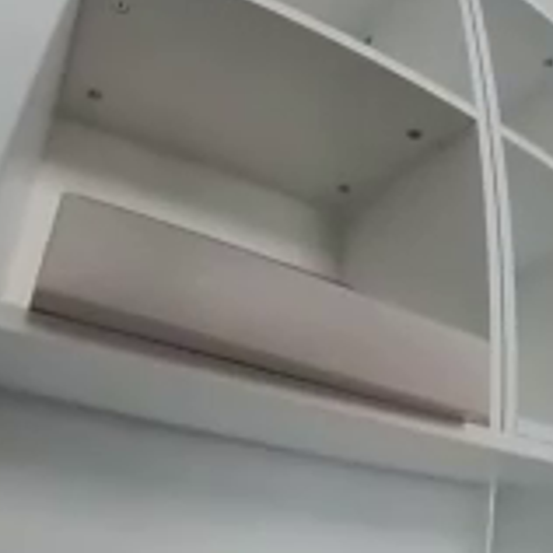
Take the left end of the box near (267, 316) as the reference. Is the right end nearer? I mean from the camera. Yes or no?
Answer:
no
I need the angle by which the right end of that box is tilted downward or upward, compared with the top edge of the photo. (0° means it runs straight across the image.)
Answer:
17 degrees downward
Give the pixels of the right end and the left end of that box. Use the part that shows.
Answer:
(494, 389) and (43, 249)
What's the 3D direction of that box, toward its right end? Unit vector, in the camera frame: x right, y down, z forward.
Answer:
(0.87, 0.30, 0.40)
